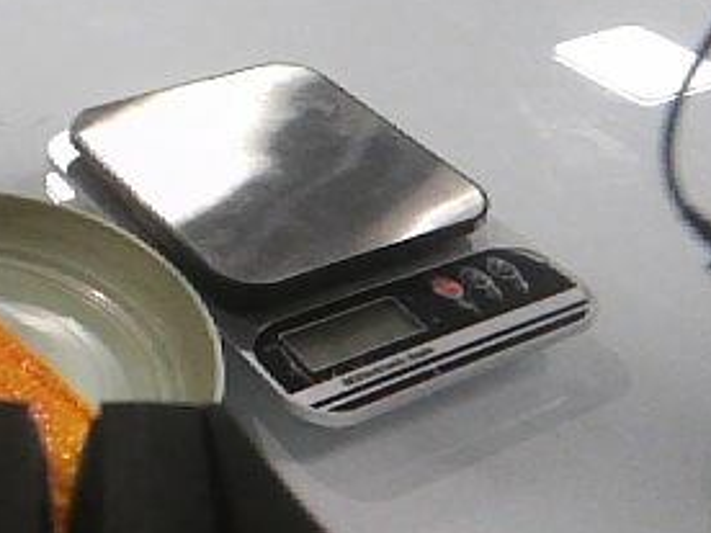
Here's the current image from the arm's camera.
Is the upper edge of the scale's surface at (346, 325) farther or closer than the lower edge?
Farther.
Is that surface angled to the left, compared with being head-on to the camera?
No.
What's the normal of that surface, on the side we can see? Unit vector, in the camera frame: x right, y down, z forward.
(0.24, -0.73, -0.65)
